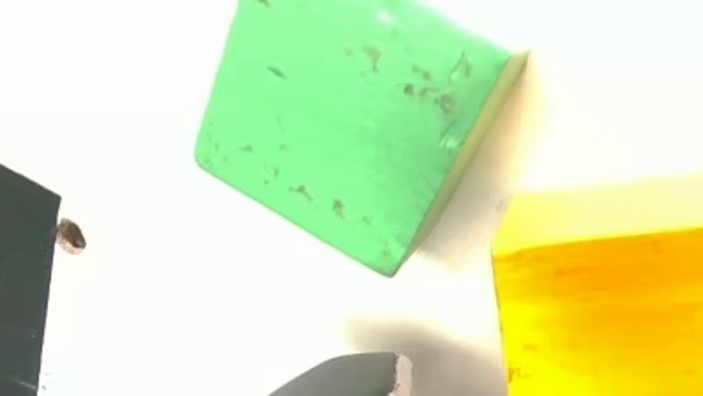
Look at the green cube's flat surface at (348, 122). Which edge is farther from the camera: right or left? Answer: left
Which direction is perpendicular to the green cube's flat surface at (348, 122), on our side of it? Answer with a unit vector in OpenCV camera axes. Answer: (-0.28, 0.20, -0.94)
